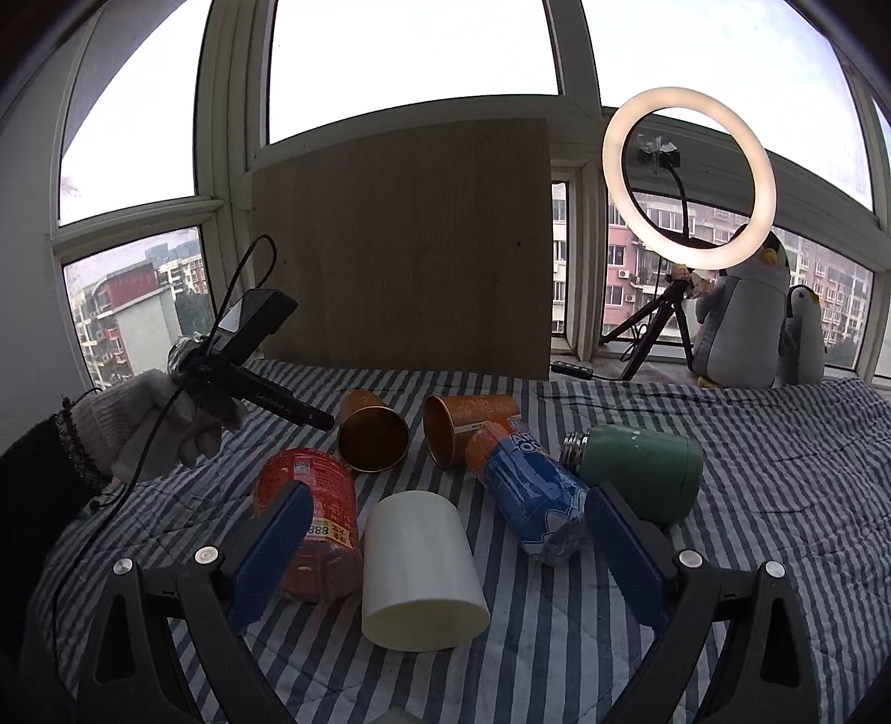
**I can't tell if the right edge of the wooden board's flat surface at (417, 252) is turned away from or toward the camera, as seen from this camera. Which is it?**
toward

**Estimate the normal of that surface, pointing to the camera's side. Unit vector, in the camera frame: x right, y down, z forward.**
x=-0.25, y=0.29, z=-0.92

